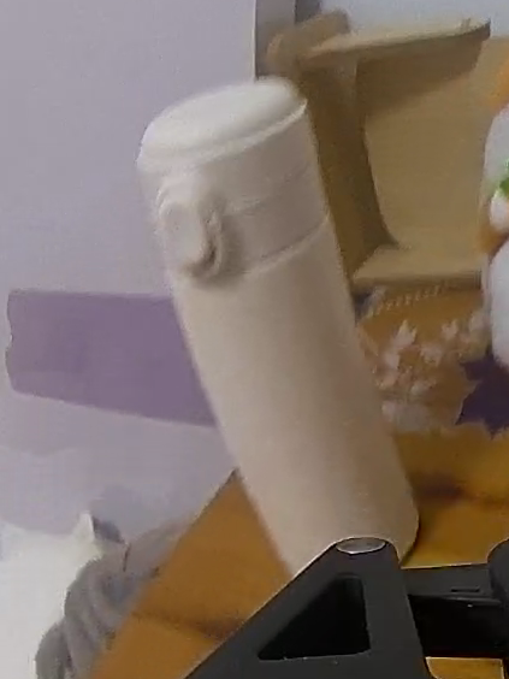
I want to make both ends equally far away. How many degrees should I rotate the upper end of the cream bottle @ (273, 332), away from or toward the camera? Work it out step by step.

Ends: upper (222, 87); lower (355, 568)
Axis, lower to upper (right, down, forward): (-0.27, -0.85, -0.46)
Result: Turn it away from the camera by 29 degrees

